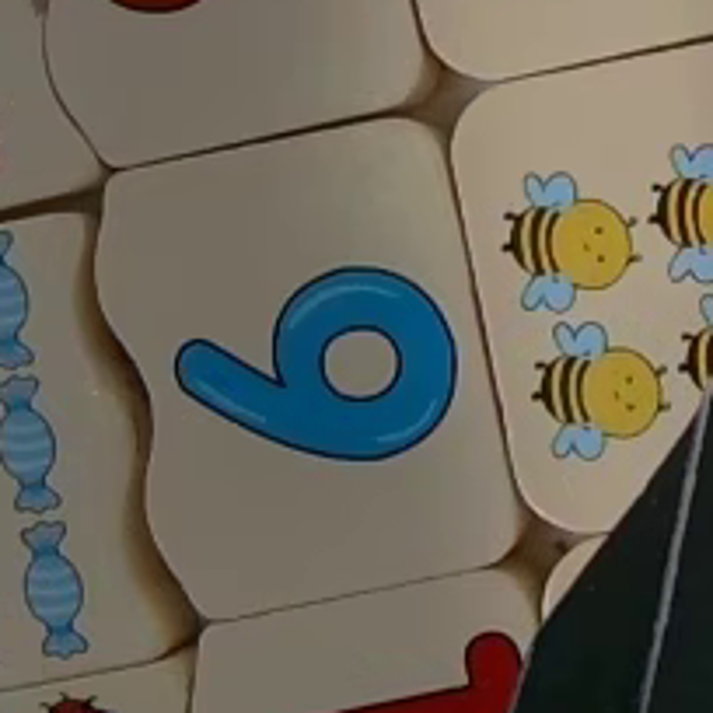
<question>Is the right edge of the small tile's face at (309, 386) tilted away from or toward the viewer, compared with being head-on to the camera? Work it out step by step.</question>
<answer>Normal (right, down, forward): (-0.36, 0.12, -0.93)
Result: Toward the viewer.</answer>
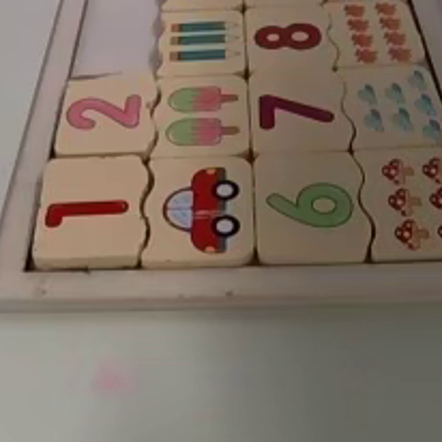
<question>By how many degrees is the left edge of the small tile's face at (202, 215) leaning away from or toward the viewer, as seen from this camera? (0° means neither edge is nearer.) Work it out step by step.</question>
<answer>Normal (right, down, forward): (-0.05, -0.67, -0.74)
Result: Away from the viewer by 5°.</answer>
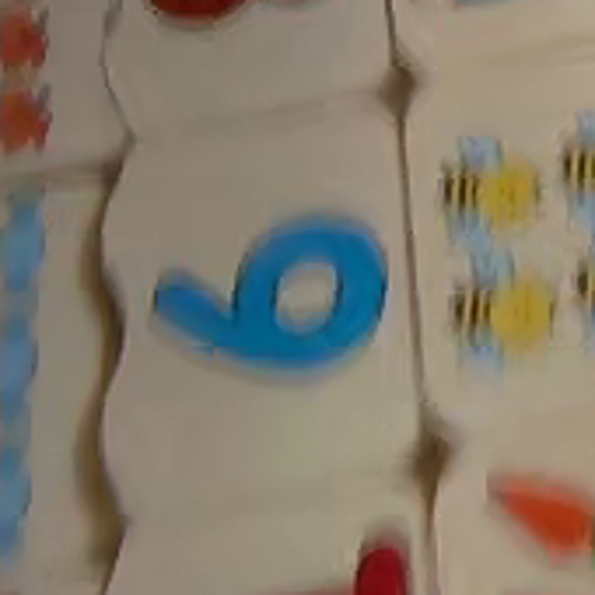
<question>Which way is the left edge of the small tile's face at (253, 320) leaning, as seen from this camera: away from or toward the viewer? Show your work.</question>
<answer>Normal (right, down, forward): (-0.37, -0.22, -0.90)
Result: Away from the viewer.</answer>
